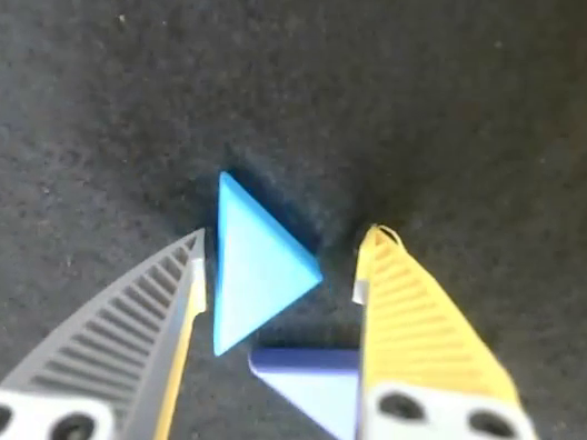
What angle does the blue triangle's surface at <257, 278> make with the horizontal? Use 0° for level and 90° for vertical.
5 degrees

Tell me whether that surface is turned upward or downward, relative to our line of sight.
downward

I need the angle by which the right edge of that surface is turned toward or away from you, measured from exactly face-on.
6 degrees away from me

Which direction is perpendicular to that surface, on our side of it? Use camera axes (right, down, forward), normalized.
(0.15, 0.46, -0.88)

